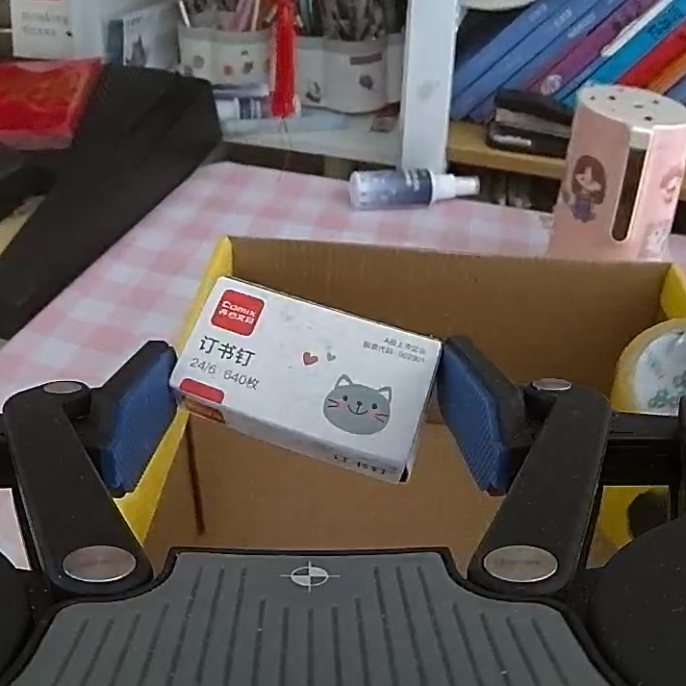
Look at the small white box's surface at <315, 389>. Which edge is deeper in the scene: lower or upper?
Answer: The upper edge.
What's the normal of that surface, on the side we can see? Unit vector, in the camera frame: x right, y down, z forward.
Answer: [0.04, -0.50, -0.87]
